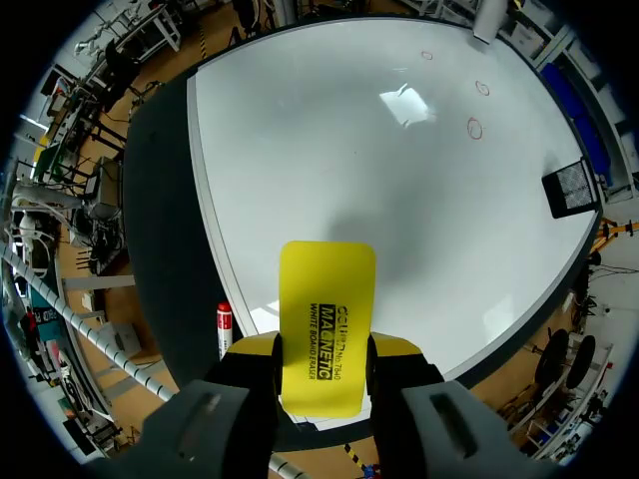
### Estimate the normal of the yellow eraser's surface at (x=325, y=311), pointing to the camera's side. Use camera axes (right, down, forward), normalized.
x=-0.04, y=-0.11, z=-0.99

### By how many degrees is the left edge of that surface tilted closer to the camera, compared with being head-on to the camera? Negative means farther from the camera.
0

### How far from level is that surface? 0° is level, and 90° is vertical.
3 degrees

